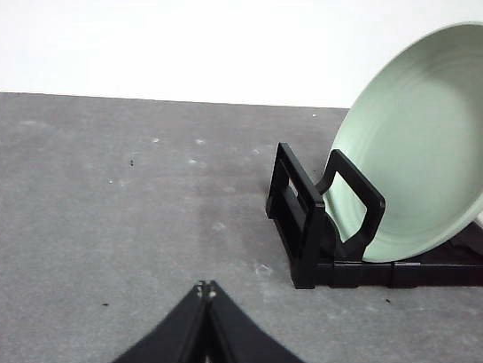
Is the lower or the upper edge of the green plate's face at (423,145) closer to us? the lower edge
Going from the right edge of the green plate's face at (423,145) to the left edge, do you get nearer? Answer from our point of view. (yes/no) no
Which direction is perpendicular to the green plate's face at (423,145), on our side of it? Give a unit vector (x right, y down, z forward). x=-0.87, y=-0.22, z=-0.43
